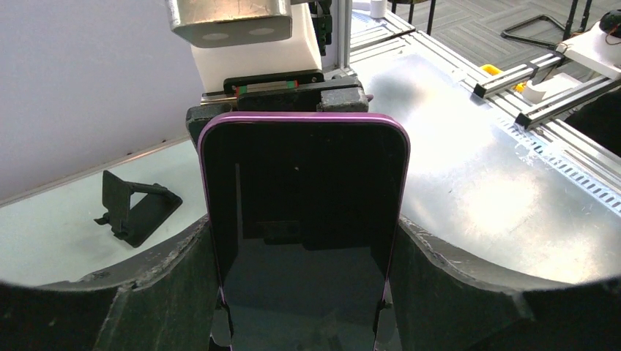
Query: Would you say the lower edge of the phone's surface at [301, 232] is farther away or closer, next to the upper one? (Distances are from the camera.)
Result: farther away
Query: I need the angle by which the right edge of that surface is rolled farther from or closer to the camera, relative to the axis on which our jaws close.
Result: farther from the camera by 1 degree
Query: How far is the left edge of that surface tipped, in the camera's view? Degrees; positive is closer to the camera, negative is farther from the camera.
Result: 0
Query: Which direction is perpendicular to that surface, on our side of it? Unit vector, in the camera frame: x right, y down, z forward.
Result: x=0.02, y=0.44, z=-0.90
